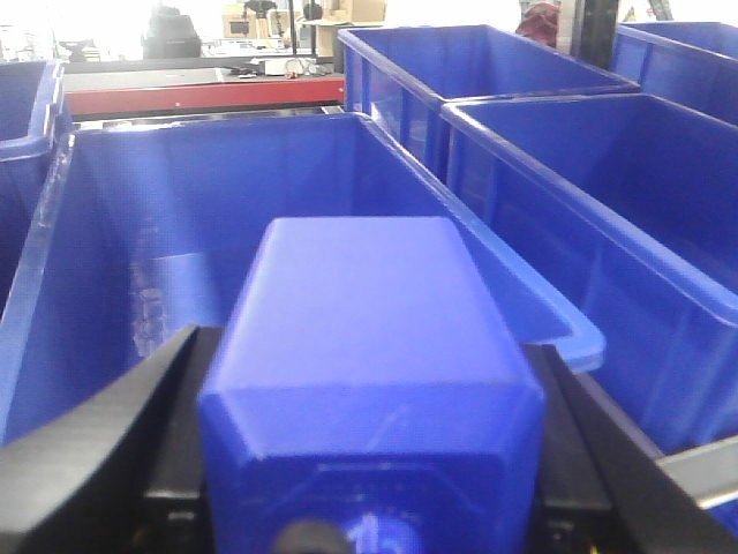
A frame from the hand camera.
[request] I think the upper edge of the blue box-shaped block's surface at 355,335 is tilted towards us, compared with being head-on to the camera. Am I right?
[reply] no
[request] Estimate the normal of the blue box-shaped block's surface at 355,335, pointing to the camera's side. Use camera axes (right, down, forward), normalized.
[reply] (0.00, -0.89, -0.46)
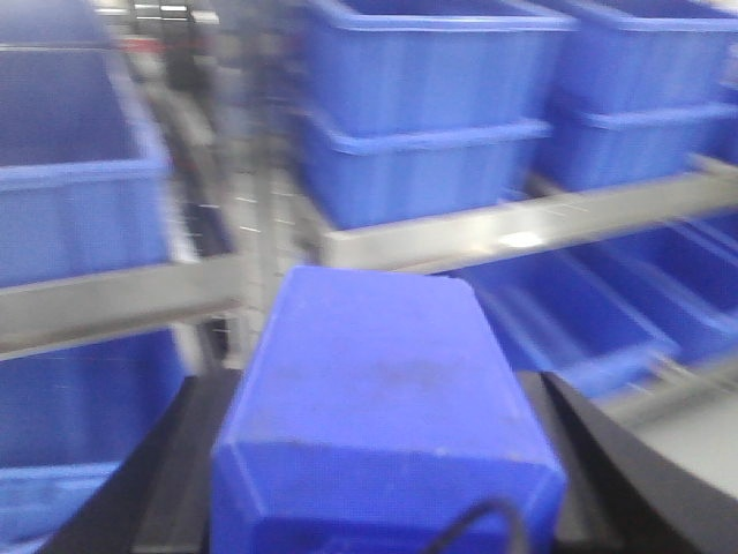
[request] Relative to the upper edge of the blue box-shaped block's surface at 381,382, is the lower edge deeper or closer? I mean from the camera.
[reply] closer
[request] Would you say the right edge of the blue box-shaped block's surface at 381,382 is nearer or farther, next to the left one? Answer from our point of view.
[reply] farther
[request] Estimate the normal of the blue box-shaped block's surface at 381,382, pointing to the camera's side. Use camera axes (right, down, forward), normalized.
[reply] (0.07, -0.92, -0.39)
